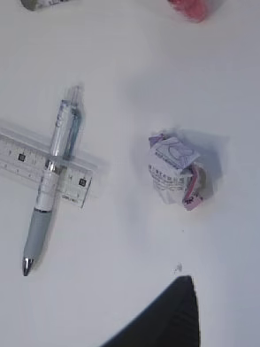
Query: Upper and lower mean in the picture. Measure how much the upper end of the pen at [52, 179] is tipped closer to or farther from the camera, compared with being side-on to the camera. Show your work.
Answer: Ends: upper [78, 86]; lower [24, 275]
Axis, lower to upper (right, down, forward): [0.28, -0.94, -0.19]
Result: 14° closer
